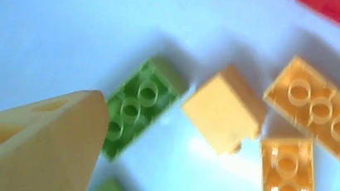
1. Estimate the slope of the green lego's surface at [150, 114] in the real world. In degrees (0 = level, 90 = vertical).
4 degrees
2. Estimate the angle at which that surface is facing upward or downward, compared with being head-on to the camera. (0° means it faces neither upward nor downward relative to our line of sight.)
Down by 16 degrees
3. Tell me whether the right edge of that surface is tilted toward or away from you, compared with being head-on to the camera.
Toward
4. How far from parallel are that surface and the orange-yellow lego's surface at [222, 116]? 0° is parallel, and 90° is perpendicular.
3 degrees
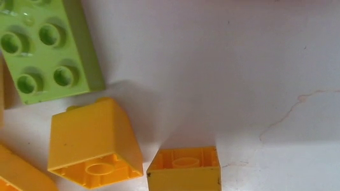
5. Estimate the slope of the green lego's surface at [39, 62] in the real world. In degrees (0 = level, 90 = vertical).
1 degree
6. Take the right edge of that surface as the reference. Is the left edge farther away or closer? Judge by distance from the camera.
Farther away
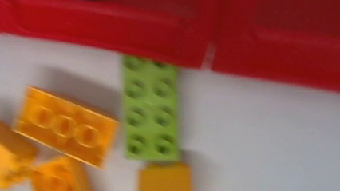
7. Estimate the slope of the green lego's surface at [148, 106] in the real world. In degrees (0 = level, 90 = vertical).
1 degree
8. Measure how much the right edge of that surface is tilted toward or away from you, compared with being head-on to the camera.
Toward by 7 degrees
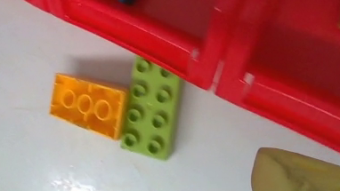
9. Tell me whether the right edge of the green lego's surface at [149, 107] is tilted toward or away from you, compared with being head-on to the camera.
Toward
